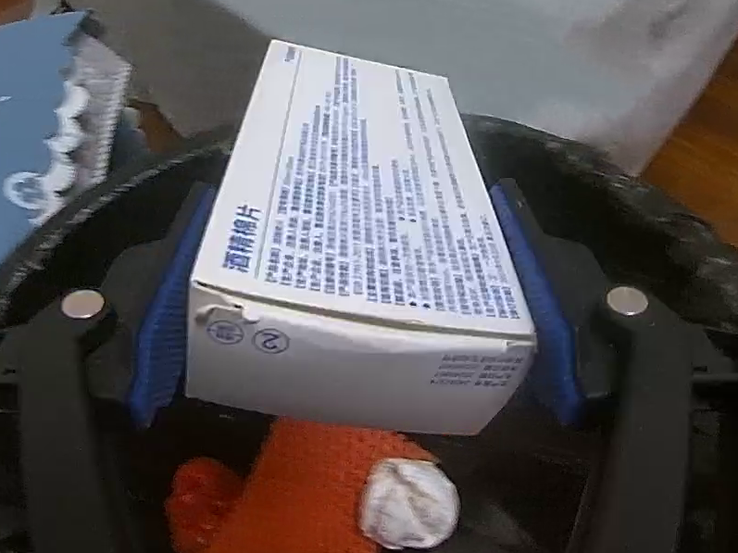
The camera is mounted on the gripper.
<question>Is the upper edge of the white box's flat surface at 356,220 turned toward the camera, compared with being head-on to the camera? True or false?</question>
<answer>false</answer>
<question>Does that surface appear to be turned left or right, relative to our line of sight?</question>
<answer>right</answer>
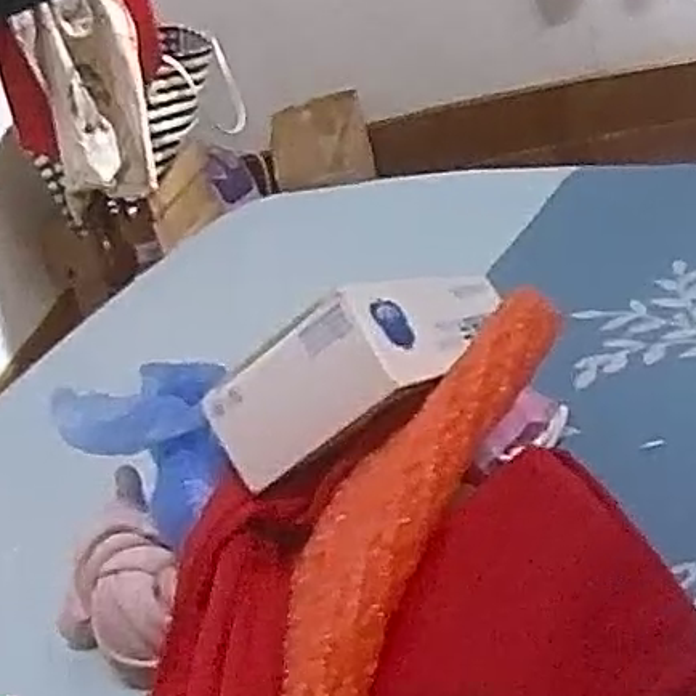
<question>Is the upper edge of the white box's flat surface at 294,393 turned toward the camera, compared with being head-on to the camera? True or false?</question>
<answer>true</answer>
